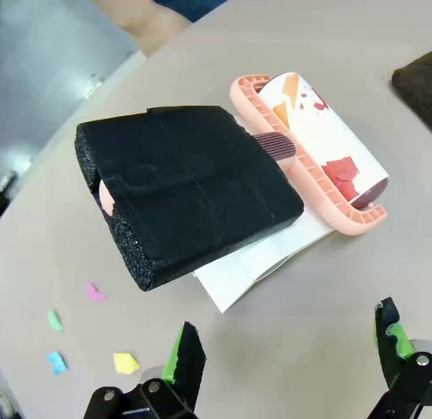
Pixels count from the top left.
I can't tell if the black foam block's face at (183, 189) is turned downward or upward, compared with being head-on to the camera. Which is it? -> Up.
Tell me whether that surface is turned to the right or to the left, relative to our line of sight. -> Right.
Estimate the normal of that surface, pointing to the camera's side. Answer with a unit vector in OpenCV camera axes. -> x=0.34, y=-0.50, z=-0.79
